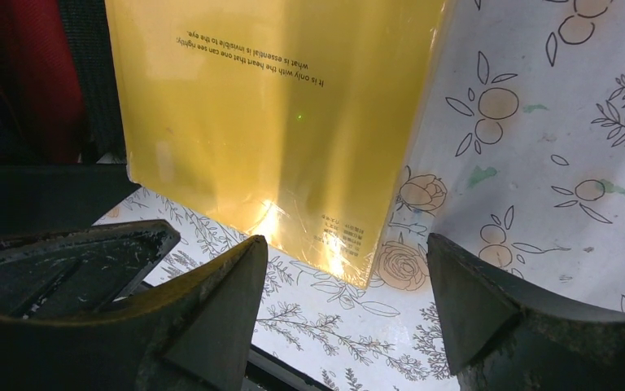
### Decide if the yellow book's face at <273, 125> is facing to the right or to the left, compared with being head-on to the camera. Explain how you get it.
Normal (right, down, forward): (-0.48, 0.40, -0.78)
Result: left

